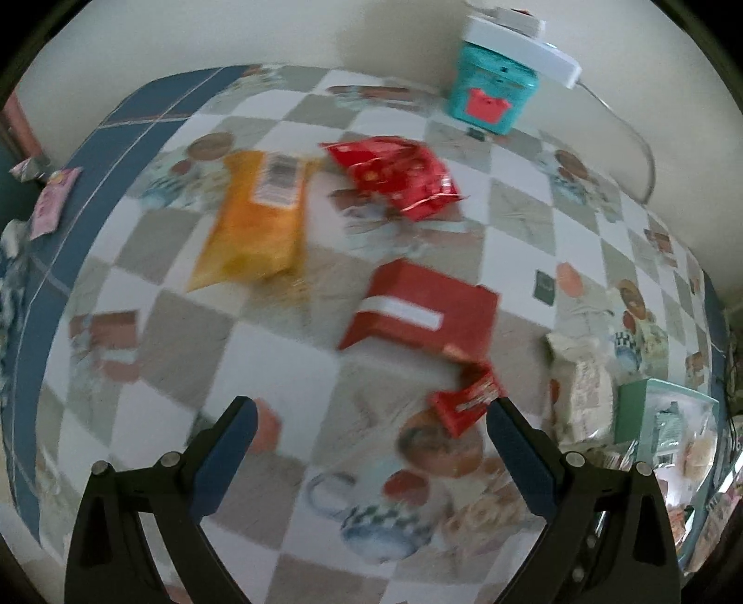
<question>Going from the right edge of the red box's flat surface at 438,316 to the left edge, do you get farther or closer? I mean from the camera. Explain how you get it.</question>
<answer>Normal (right, down, forward): x=0.09, y=-0.23, z=-0.97
Result: closer</answer>
